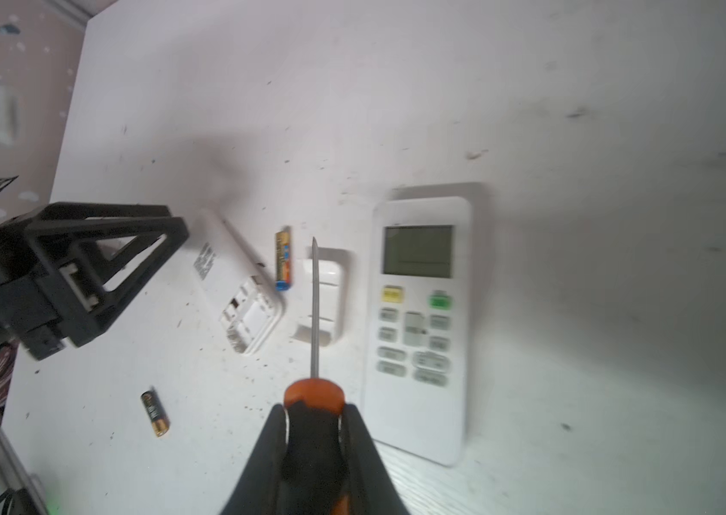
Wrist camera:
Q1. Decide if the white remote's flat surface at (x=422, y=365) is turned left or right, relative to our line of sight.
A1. Left.

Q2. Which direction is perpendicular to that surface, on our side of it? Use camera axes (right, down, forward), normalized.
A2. (-0.38, -0.13, -0.92)

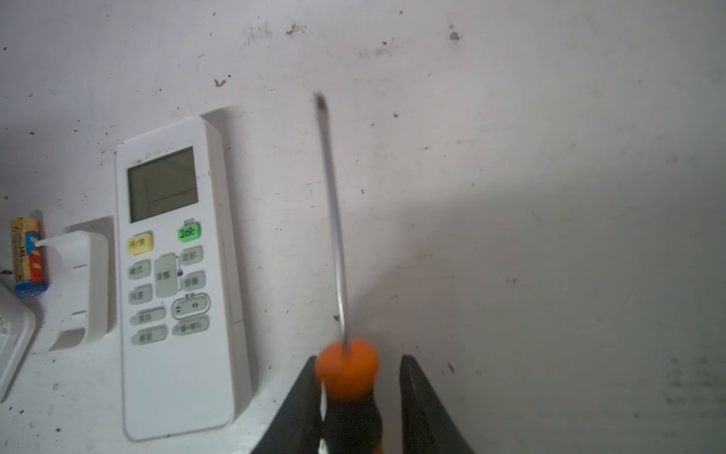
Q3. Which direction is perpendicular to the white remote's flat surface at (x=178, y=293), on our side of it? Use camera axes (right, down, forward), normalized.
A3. (-0.18, -0.14, -0.97)

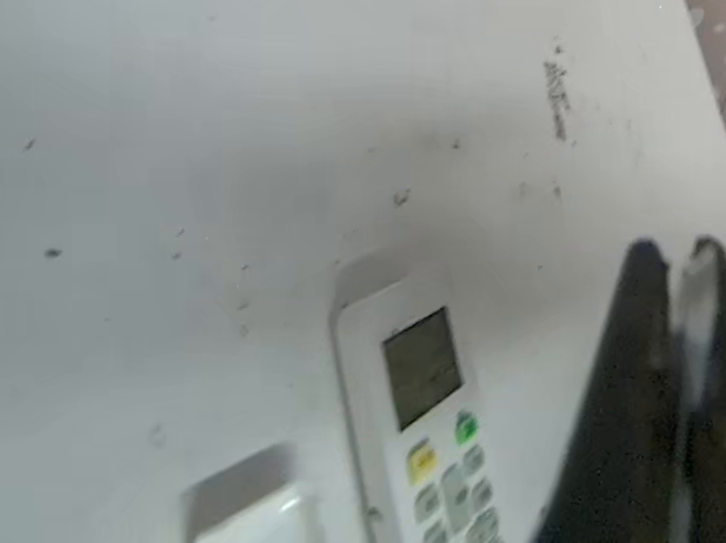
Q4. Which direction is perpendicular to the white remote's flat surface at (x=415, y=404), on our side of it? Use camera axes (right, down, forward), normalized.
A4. (0.70, -0.22, -0.68)

